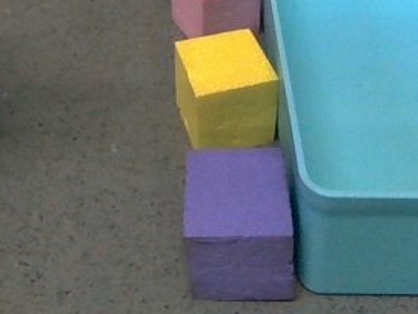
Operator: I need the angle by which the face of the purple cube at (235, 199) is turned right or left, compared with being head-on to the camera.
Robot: left by 1 degree
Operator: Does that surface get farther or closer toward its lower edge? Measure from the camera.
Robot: closer
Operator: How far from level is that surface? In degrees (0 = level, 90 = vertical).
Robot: 3 degrees
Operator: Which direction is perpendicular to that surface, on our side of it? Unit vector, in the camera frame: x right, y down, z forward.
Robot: (-0.04, -0.65, -0.76)
